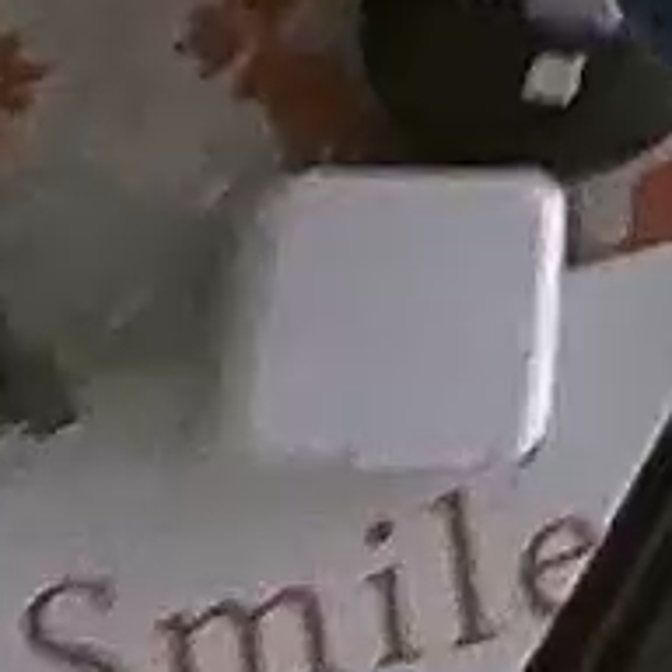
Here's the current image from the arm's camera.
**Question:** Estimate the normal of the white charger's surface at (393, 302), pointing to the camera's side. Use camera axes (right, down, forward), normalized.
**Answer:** [0.21, -0.06, -0.98]

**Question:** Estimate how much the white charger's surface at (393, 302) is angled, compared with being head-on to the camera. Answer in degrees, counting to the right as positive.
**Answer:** 13

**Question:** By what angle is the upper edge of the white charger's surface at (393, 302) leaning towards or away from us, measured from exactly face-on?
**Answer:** 5° away from us

